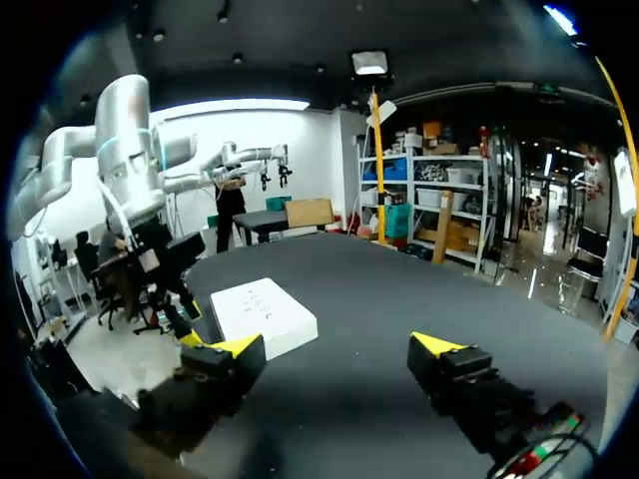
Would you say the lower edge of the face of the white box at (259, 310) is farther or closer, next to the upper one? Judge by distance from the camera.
closer
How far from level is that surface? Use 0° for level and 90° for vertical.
1°
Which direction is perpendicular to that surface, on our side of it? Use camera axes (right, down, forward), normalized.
(-0.06, -0.97, -0.25)
